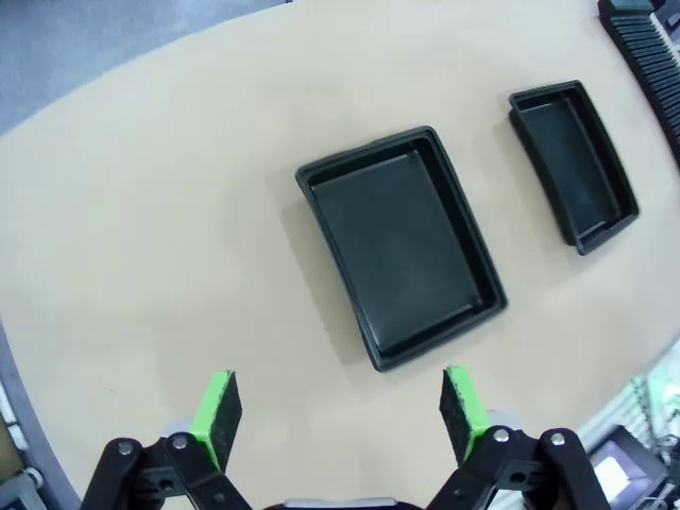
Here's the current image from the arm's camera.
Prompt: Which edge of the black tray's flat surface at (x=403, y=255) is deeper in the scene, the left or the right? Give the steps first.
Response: Normal (right, down, forward): (0.14, -0.10, -0.99)
Result: Right

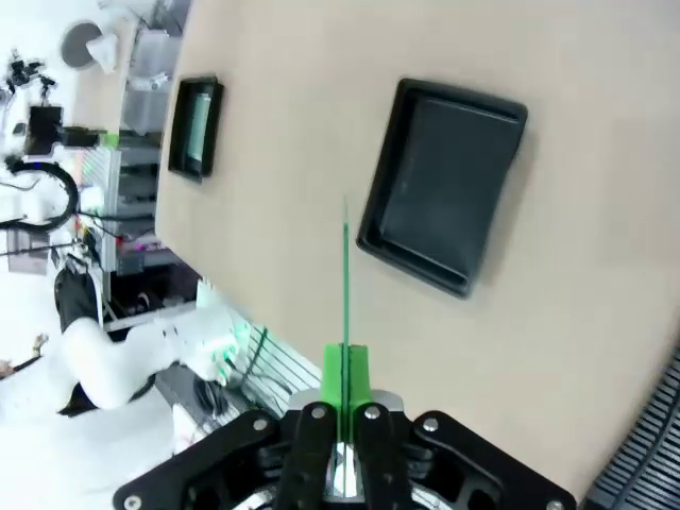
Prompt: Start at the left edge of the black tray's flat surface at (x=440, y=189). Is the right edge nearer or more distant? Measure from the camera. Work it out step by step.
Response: Normal (right, down, forward): (-0.63, 0.11, -0.77)
Result: Nearer

